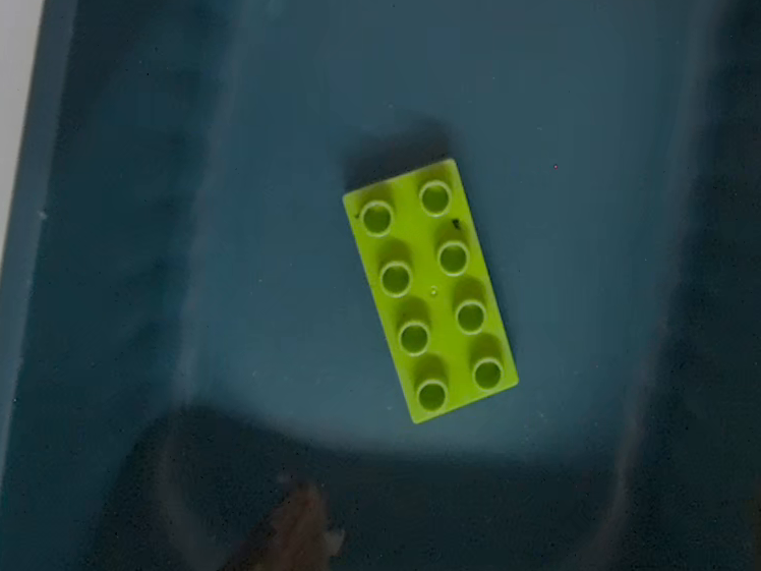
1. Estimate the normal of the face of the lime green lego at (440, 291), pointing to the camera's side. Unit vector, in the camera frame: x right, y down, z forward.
[-0.01, 0.22, -0.98]
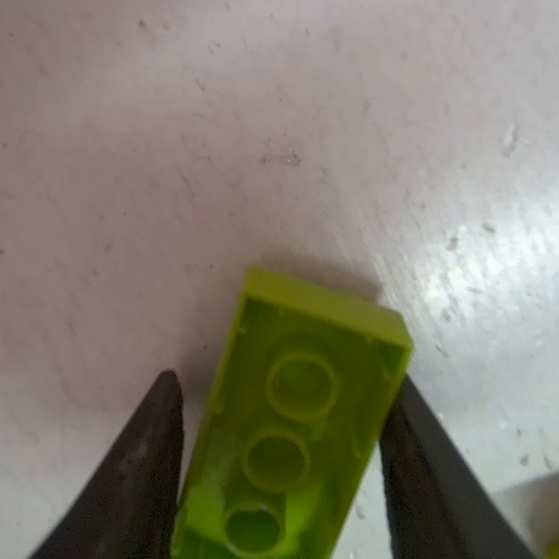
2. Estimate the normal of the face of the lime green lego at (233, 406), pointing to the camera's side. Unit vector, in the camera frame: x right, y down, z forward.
[-0.06, 0.42, -0.91]
